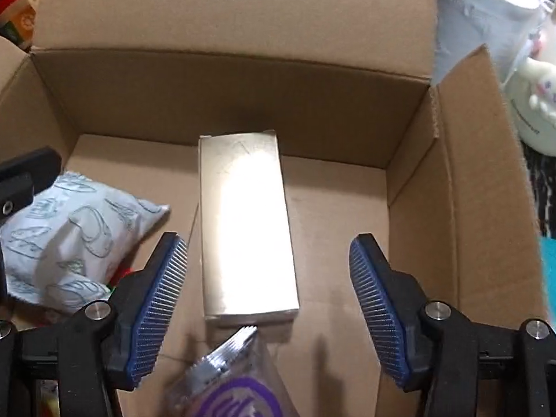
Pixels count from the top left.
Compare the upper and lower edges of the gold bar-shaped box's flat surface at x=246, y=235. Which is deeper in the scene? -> The upper edge.
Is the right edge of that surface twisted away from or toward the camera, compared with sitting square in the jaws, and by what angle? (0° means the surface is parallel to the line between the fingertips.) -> 3 degrees toward the camera.
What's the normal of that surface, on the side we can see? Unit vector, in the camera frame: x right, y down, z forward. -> (-0.03, -0.38, -0.92)
